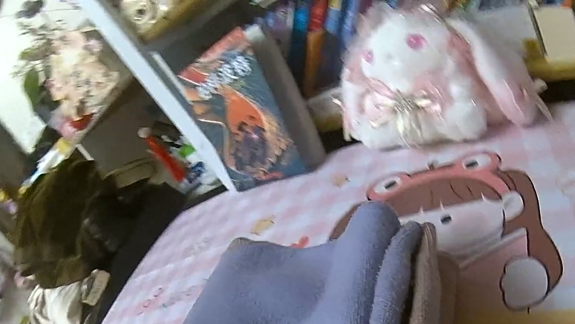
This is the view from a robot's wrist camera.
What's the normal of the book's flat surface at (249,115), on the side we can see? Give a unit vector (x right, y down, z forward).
(-0.61, 0.39, -0.69)
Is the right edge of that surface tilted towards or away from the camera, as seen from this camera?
Towards the camera
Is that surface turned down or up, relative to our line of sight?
Down
